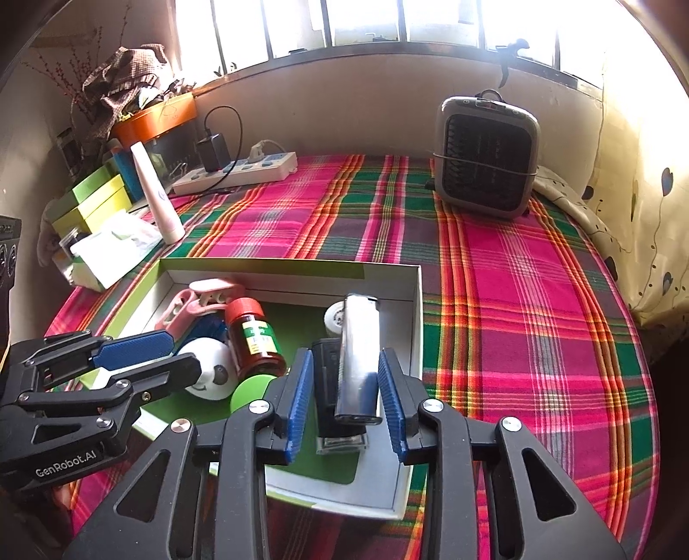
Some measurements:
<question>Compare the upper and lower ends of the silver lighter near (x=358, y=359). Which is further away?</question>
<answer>The upper end</answer>
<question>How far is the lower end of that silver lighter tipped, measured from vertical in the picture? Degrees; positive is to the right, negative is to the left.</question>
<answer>-3</answer>
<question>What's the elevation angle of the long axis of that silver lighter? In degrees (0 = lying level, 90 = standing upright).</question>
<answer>3 deg</answer>
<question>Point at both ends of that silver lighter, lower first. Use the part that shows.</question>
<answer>(x=355, y=424) and (x=361, y=294)</answer>
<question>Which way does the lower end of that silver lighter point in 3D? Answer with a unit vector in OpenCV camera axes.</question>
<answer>(-0.07, 0.66, -0.74)</answer>
